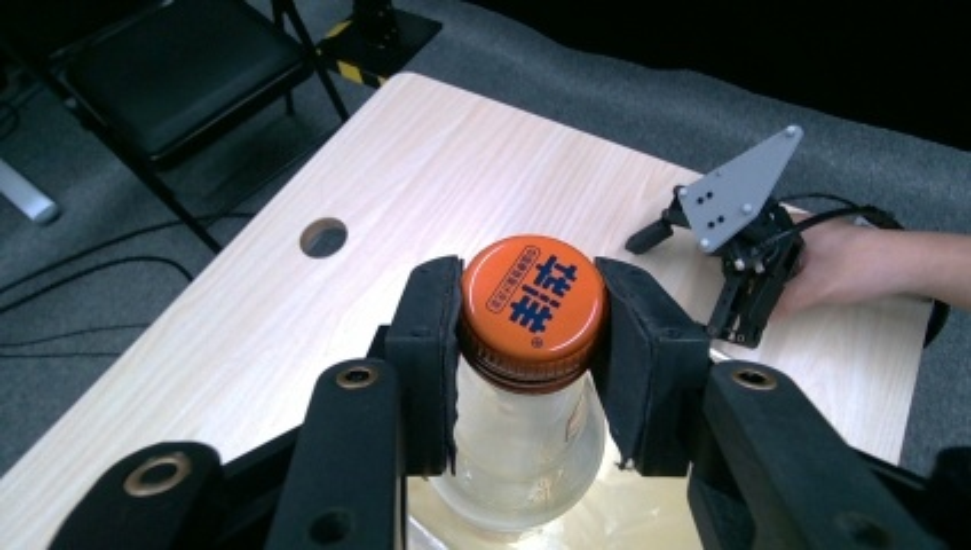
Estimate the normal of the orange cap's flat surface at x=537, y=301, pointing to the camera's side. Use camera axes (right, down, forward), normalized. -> x=-0.01, y=-0.57, z=-0.82
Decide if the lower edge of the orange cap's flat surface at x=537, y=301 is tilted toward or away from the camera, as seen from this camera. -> toward the camera
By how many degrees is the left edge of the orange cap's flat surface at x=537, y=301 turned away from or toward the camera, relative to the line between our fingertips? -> away from the camera by 1°
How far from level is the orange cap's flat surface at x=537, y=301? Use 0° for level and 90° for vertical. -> 6°
